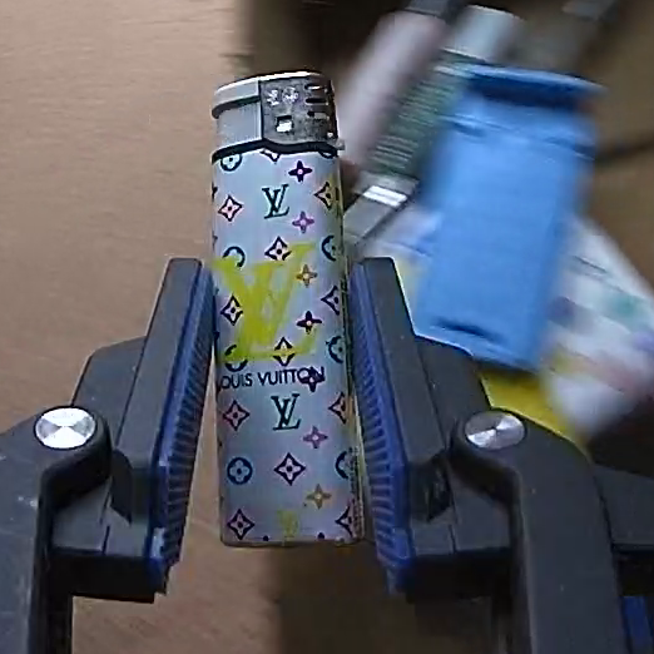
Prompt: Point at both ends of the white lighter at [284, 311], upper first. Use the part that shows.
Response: [275, 73] and [292, 547]

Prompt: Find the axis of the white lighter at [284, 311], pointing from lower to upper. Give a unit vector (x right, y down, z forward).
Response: [-0.05, -0.99, 0.13]

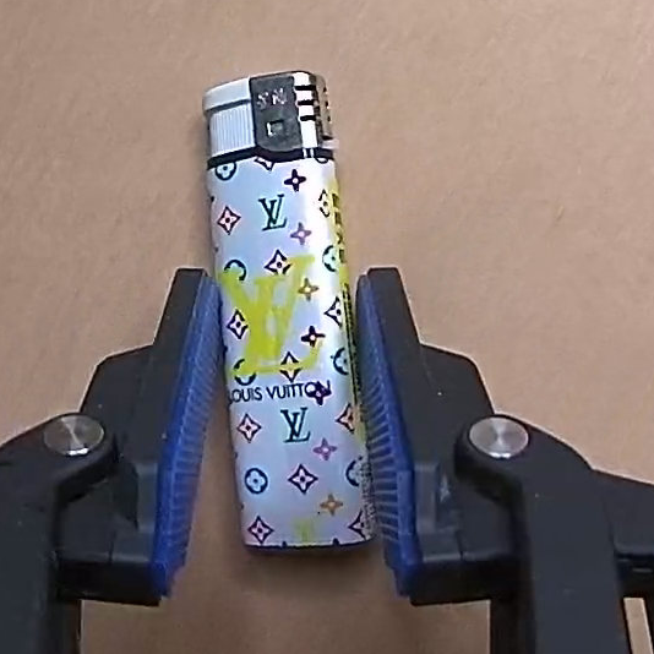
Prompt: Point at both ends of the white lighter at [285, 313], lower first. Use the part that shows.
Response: [312, 548] and [259, 75]

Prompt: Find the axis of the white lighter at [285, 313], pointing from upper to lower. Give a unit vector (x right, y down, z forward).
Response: [0.12, 0.99, -0.05]

